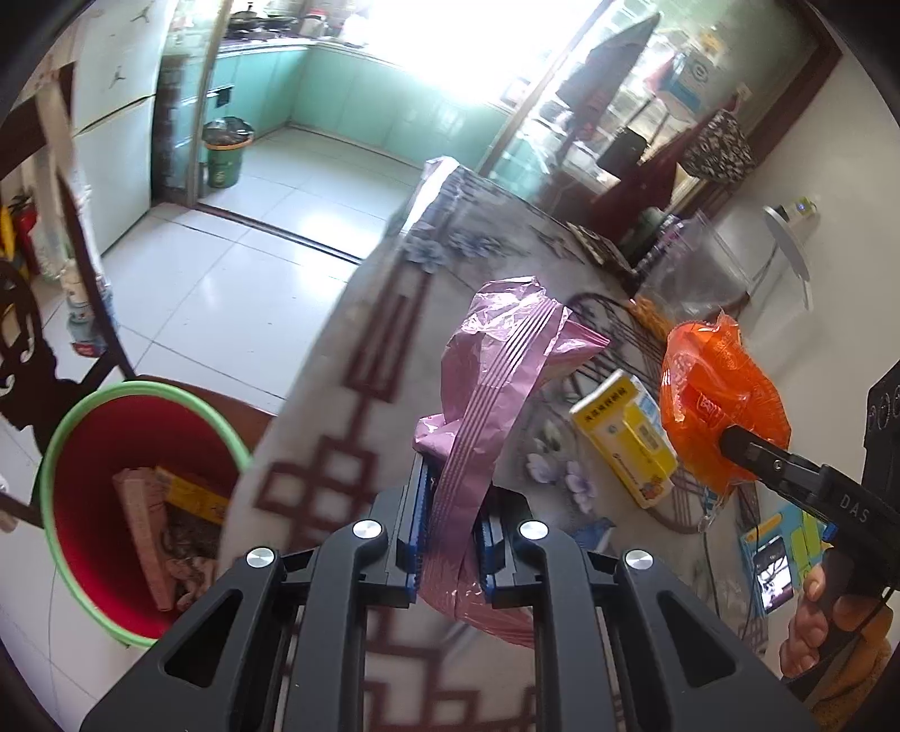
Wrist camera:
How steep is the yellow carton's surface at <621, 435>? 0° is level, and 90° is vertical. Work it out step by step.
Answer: Normal (right, down, forward): (-0.40, 0.14, -0.91)
Up: (0.43, -0.55, -0.72)
Result: 66 degrees.
